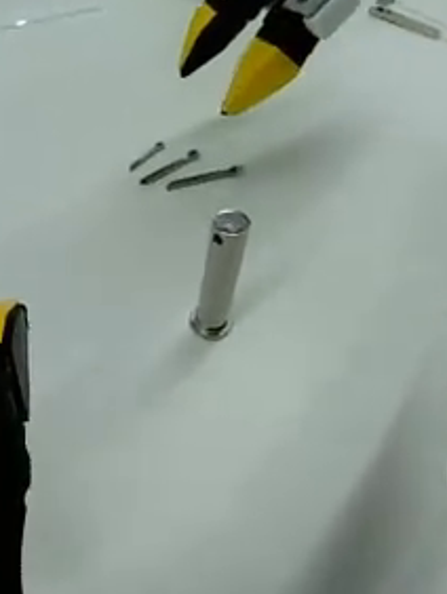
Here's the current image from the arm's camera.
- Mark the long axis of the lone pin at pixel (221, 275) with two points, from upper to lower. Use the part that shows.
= (236, 210) and (205, 339)
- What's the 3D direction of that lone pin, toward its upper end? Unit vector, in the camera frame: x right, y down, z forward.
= (0.16, -0.63, -0.76)
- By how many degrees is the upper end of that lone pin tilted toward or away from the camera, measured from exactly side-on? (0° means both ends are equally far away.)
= 48° toward
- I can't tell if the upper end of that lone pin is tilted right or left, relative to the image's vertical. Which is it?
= right
